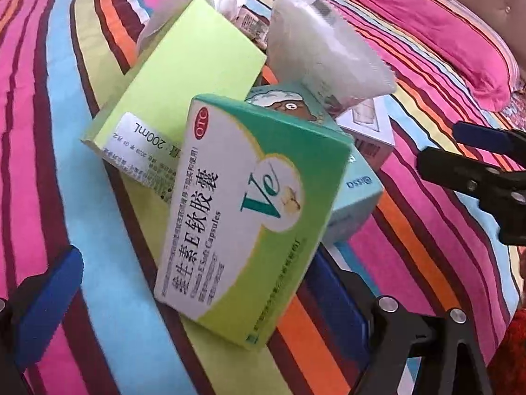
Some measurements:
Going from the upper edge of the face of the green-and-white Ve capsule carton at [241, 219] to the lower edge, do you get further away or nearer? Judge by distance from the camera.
further away
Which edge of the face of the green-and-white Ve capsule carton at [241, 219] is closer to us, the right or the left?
right
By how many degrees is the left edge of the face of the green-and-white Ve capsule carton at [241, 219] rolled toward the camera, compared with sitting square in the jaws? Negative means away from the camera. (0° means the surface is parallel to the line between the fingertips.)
-27
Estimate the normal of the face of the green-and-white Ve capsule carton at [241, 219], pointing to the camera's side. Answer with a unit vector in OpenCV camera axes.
x=-0.21, y=0.25, z=-0.95
